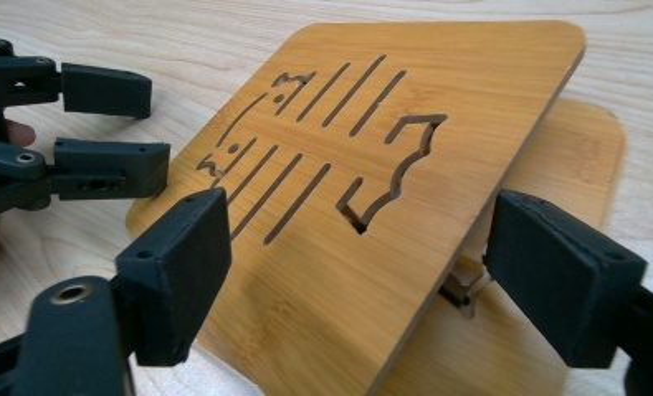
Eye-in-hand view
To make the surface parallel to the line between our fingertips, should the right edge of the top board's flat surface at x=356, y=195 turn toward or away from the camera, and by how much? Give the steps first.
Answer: Normal (right, down, forward): [-0.42, -0.54, -0.73]
Line between the fingertips: [1.00, 0.01, 0.00]
Result: turn it 25 degrees away from the camera
